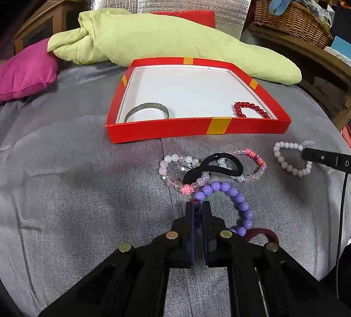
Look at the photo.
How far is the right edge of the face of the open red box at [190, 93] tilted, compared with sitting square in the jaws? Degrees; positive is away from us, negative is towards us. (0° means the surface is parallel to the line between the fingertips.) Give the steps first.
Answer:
Normal (right, down, forward): x=0.01, y=-0.60, z=-0.80
Line between the fingertips: x=0.99, y=0.00, z=-0.12
Result: 6
